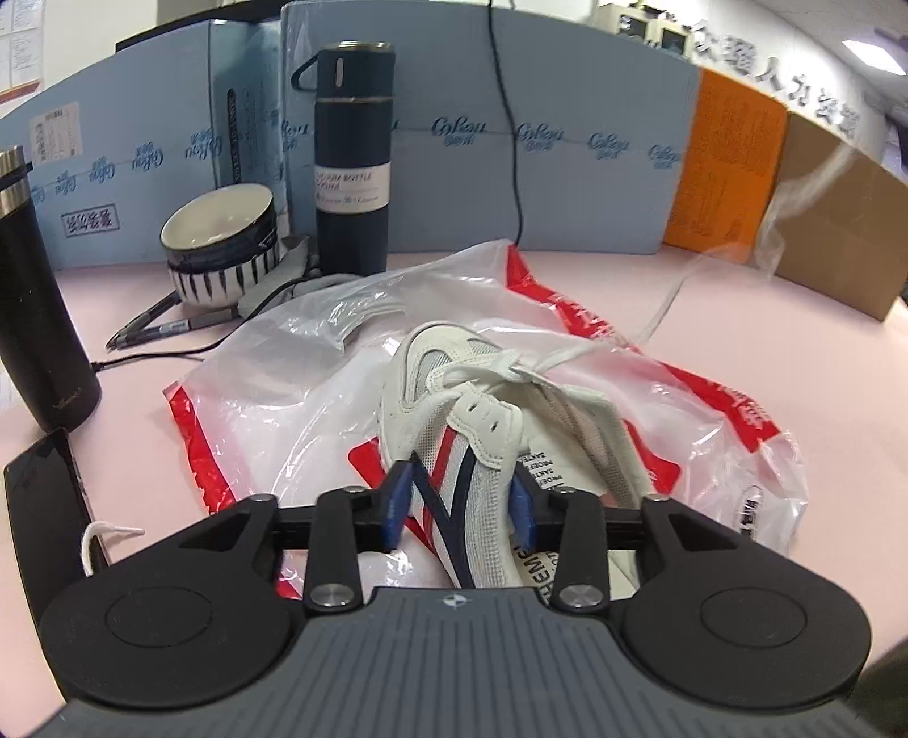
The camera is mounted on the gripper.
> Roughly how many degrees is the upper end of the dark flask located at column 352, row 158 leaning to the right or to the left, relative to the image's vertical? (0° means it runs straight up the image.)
0 deg.
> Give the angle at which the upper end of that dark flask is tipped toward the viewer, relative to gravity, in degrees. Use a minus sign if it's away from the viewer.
-1
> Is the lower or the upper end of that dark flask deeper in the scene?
Lower.
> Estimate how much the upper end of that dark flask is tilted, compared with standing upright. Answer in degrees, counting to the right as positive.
0
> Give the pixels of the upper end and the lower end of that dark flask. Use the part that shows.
column 354, row 41 and column 355, row 276
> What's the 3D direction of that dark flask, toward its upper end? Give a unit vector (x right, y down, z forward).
x=0.07, y=-0.77, z=-0.63
